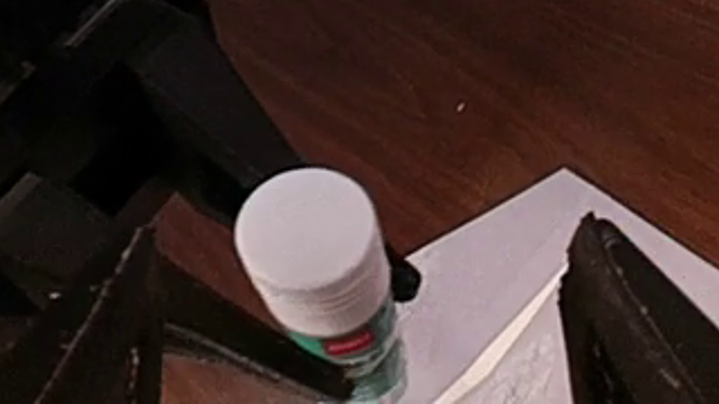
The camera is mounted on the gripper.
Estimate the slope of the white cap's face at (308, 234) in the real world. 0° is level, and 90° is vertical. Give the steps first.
Normal (right, down, forward): x=-0.15, y=-0.37, z=-0.92
Up: x=-0.43, y=-0.34, z=-0.84
Result: 16 degrees.

